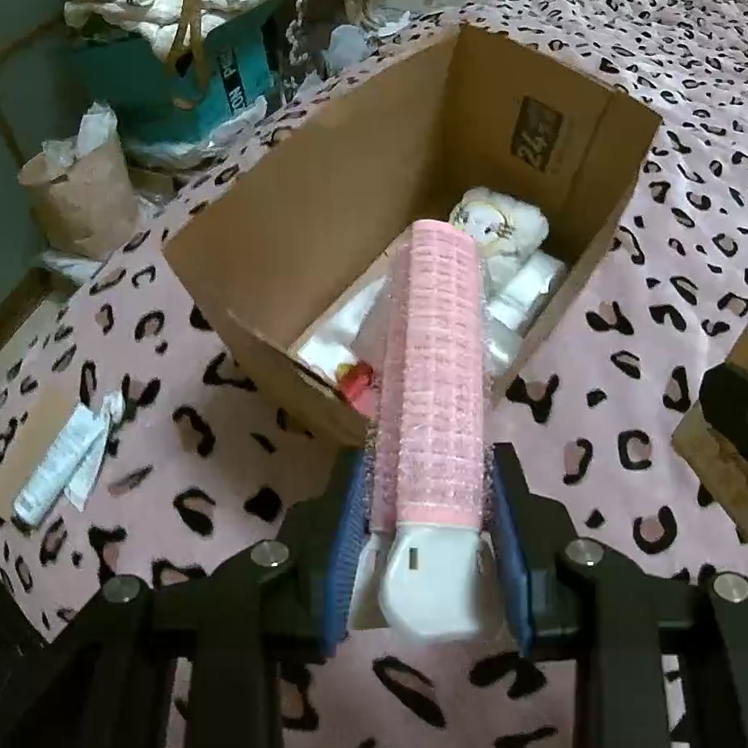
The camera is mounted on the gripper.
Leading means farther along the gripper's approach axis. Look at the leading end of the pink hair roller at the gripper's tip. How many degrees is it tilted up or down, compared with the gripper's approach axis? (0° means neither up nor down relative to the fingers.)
43 deg up.
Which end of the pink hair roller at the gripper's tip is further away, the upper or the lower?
Upper.
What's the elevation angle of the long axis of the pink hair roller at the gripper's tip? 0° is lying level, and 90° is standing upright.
3 deg.
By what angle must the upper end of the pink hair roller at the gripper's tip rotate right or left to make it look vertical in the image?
0 deg.
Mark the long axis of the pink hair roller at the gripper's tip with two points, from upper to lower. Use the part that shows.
column 433, row 219 and column 432, row 642
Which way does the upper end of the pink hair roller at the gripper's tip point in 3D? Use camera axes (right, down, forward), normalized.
(0.06, -0.89, 0.45)
